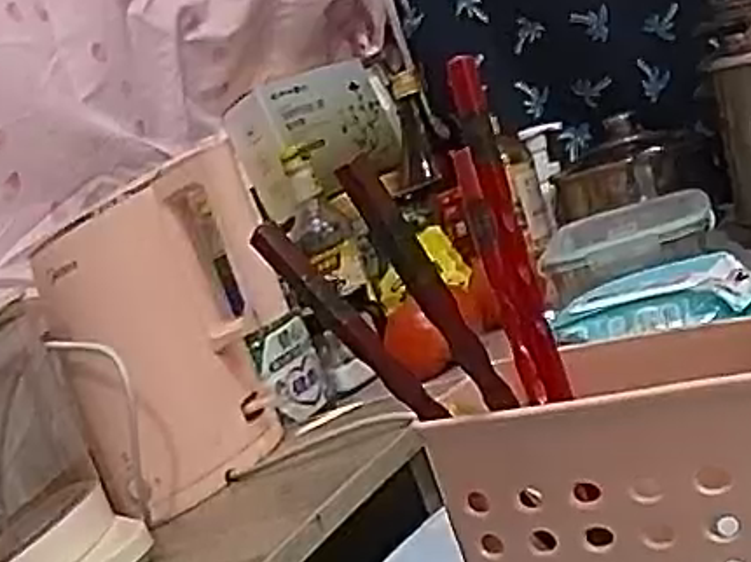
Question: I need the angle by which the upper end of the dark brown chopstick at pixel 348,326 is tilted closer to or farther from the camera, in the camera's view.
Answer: 7 degrees closer to the camera

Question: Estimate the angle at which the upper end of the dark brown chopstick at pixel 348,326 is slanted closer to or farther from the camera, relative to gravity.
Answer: 2 degrees farther from the camera

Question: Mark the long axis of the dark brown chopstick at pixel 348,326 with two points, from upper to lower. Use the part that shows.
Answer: 258,228 and 441,423

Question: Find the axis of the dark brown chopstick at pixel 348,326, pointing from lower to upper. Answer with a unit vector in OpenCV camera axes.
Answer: x=-0.68, y=-0.73, z=-0.11

